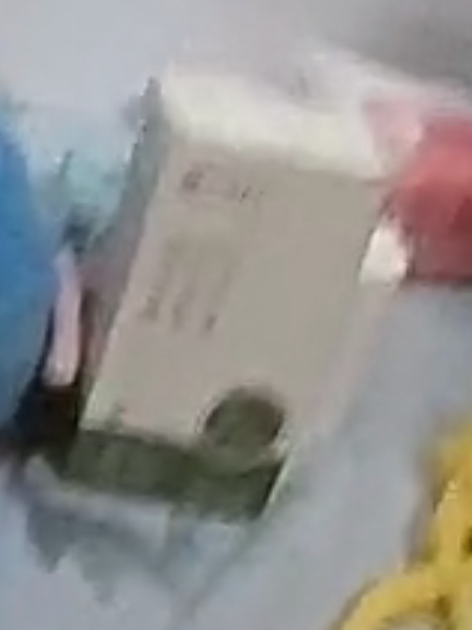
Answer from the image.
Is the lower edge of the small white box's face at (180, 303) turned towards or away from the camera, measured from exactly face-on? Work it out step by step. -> Normal (right, down, forward): (0.21, 0.57, -0.80)
Result: Away.
